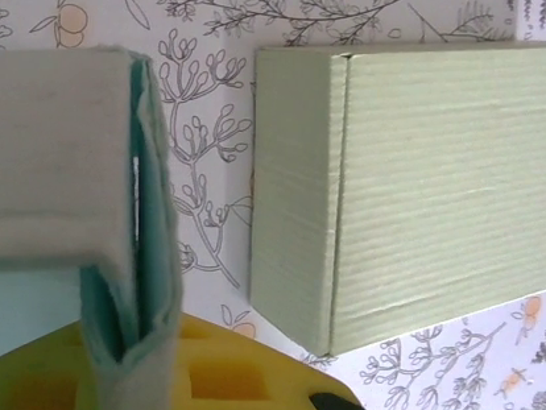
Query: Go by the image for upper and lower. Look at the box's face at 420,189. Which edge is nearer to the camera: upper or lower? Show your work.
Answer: Normal (right, down, forward): (0.60, 0.27, -0.75)
Result: the upper edge
